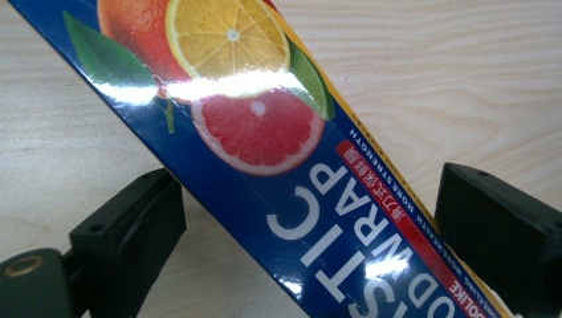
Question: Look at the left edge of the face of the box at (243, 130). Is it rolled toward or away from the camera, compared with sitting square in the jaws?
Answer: toward the camera

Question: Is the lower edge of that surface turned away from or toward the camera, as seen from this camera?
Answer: toward the camera

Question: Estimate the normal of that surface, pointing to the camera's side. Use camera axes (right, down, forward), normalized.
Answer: x=0.20, y=-0.08, z=-0.98

